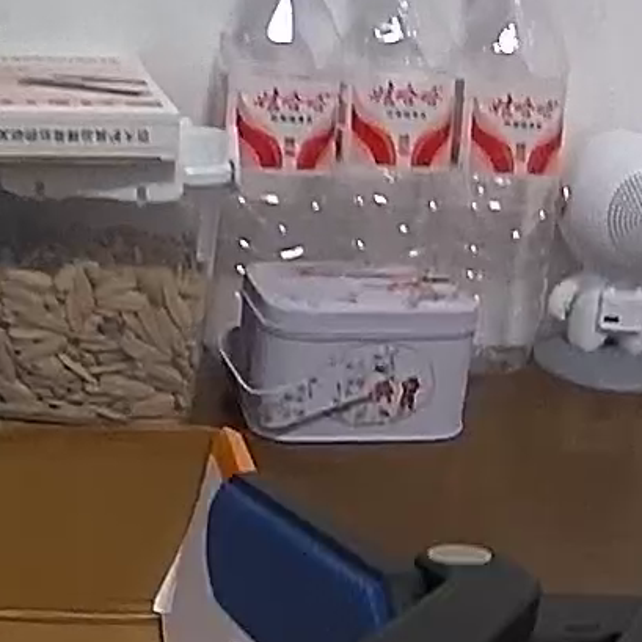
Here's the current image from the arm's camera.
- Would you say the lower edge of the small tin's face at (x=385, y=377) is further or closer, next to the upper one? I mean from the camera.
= further
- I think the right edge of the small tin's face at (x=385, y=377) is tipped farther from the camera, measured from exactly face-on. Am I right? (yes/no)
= yes
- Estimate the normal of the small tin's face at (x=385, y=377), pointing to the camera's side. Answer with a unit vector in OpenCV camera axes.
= [0.31, 0.26, -0.92]
